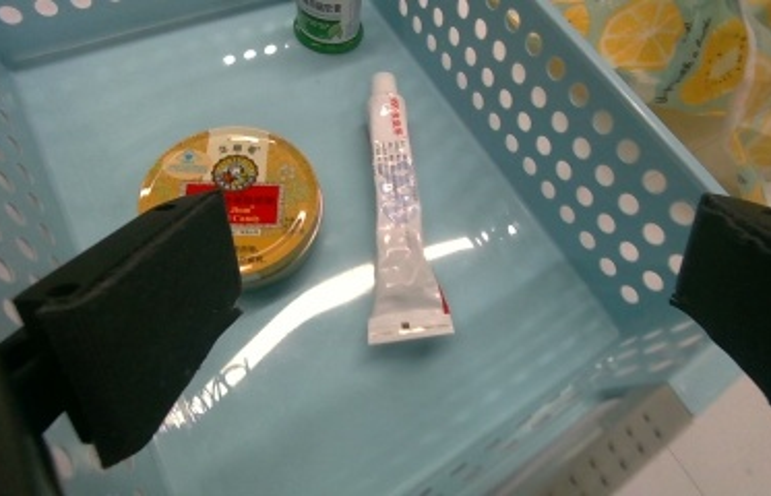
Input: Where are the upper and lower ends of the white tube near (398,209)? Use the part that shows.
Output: (383,72) and (412,339)
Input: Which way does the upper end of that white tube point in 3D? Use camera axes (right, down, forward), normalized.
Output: (-0.09, -0.93, 0.37)
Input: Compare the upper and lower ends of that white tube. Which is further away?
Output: upper
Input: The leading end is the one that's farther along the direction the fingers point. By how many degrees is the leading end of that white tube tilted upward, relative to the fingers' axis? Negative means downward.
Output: 51
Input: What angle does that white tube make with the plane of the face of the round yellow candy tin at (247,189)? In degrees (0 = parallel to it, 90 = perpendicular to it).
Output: 2°
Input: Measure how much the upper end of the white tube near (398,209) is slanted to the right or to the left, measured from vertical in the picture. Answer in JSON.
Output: {"direction": "left", "degrees": 6}
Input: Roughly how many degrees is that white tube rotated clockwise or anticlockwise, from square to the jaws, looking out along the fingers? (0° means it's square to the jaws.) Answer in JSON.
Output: {"direction": "anticlockwise", "degrees": 9}
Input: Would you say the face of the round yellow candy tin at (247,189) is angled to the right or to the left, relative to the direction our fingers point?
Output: right
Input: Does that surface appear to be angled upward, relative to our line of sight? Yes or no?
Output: yes
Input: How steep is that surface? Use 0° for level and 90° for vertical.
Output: 1°
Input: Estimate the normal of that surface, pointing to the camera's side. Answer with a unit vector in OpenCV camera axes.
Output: (0.06, -0.41, -0.91)
